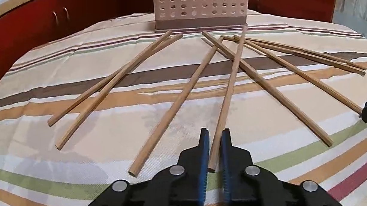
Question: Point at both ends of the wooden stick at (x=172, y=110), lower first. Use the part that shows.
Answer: (x=131, y=175) and (x=216, y=47)

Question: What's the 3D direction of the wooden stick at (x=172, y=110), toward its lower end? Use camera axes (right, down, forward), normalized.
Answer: [-0.40, 0.63, -0.67]

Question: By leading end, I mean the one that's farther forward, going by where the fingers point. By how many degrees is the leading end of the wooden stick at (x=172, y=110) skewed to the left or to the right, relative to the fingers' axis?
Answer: 17° to the right

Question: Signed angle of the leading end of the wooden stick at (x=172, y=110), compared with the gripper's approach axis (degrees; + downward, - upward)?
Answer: -22

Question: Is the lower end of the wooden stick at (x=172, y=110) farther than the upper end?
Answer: No

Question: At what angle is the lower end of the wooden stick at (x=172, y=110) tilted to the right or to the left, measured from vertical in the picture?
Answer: 33° to the left

